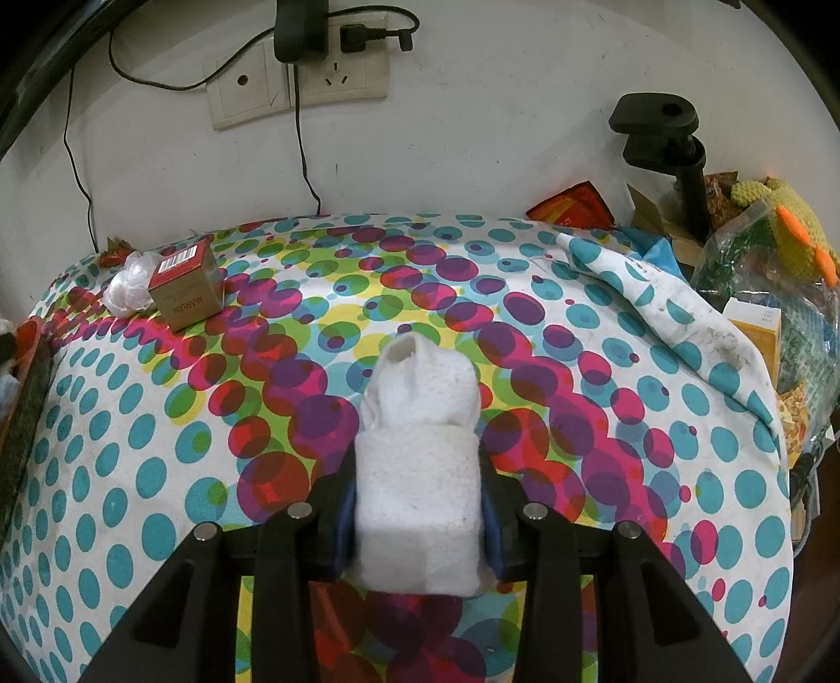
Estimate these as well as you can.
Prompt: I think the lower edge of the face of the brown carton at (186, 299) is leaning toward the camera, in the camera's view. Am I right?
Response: No.

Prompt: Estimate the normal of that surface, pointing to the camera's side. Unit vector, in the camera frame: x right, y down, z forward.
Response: (0.45, 0.66, -0.60)

